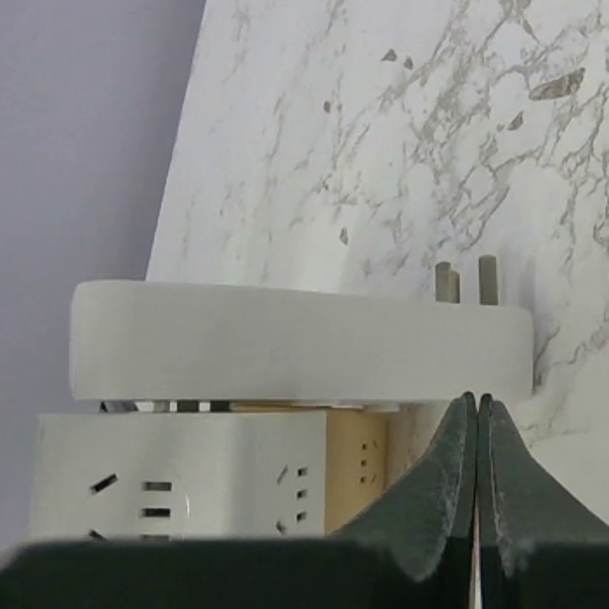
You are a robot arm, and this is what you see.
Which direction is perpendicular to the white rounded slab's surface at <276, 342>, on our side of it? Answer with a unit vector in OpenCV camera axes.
x=0.22, y=-0.09, z=-0.97
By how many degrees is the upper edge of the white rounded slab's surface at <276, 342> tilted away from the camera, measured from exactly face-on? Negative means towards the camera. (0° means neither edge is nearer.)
2
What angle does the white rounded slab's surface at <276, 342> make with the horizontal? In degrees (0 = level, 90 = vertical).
76 degrees.
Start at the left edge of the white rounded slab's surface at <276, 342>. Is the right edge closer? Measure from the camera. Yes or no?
No.
